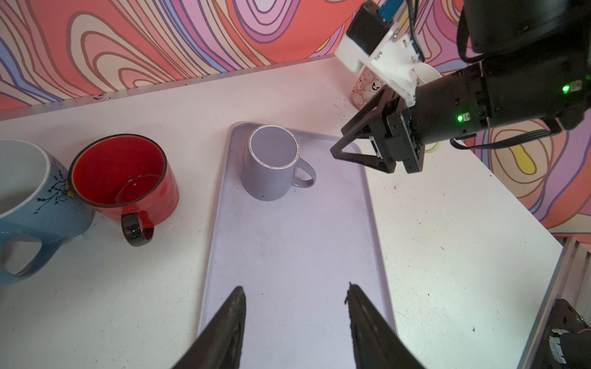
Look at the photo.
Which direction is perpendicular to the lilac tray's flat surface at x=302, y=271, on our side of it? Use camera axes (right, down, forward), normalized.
(0.25, -0.46, -0.85)
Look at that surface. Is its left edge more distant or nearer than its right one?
nearer
